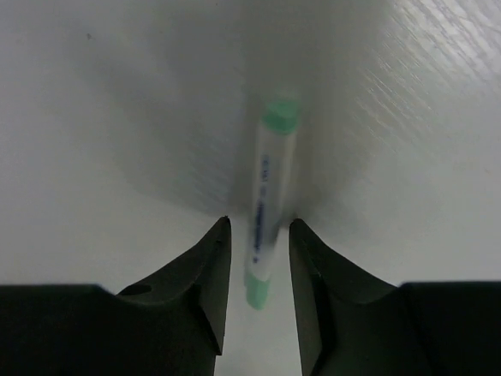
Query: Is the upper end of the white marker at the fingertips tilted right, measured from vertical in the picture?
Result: yes
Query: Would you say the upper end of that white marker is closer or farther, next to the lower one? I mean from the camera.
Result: closer
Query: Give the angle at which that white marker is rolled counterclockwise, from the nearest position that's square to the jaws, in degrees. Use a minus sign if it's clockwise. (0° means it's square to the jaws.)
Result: -7
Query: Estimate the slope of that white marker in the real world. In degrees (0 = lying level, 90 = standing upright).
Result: 4 degrees
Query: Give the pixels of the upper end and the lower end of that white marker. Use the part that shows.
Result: (285, 97) and (252, 308)
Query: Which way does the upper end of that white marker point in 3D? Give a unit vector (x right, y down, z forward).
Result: (0.09, -0.77, -0.63)
